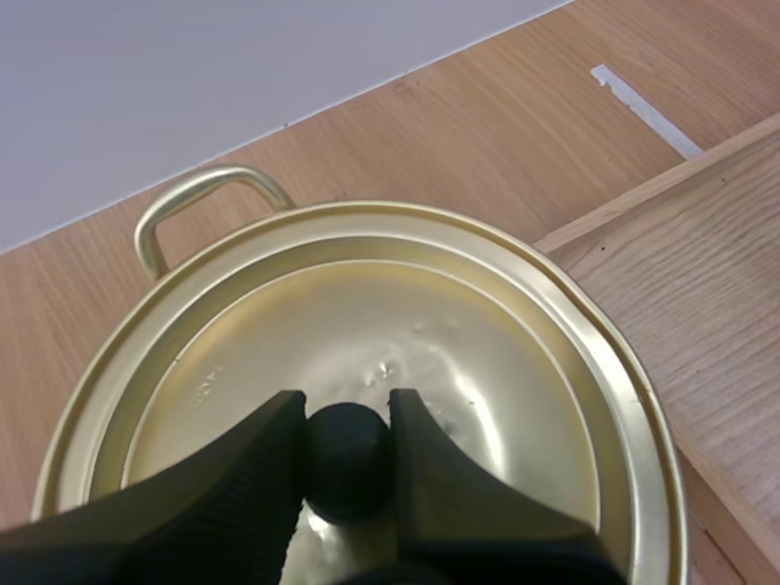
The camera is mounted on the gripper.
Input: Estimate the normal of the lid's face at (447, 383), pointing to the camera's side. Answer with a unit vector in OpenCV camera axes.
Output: x=-0.07, y=-0.44, z=-0.89
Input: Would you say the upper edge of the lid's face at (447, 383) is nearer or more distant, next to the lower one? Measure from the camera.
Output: More distant
